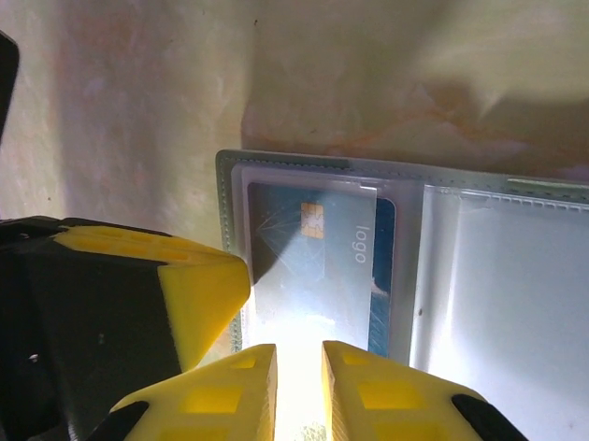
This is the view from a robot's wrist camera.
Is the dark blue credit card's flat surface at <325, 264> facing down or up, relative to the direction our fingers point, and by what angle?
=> Up by 7°.
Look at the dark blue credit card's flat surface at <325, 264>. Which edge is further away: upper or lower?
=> Lower.
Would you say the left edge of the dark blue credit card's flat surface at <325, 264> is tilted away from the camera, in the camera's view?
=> Yes.
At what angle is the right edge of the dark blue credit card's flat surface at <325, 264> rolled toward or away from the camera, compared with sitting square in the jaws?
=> Toward by 36°.
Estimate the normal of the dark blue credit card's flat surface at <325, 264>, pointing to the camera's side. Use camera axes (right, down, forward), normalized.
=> (-0.59, 0.27, -0.76)
